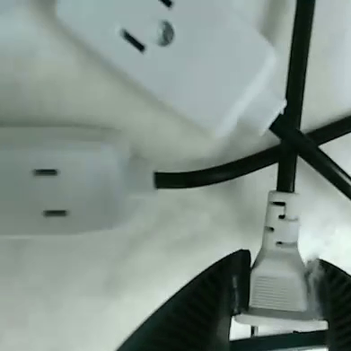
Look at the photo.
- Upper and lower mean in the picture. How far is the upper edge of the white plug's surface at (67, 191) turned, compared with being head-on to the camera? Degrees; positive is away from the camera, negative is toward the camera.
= -18
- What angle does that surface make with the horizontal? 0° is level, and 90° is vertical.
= 4 degrees
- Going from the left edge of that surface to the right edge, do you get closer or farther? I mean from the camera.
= closer
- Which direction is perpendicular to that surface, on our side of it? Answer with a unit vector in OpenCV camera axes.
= (-0.11, 0.25, -0.96)
